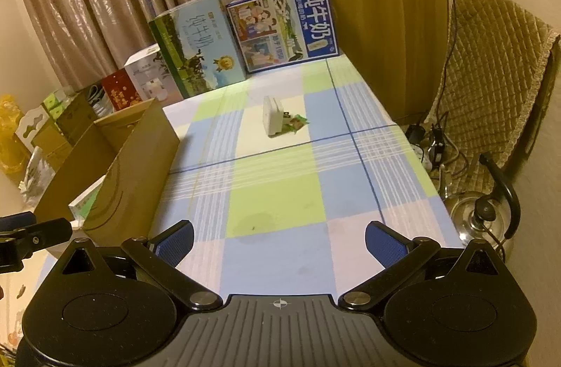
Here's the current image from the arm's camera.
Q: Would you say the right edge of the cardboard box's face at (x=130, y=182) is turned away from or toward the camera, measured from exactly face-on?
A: Away.
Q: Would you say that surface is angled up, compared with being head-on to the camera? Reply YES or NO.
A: YES
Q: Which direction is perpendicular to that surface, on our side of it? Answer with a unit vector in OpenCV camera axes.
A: (0.98, -0.16, -0.14)
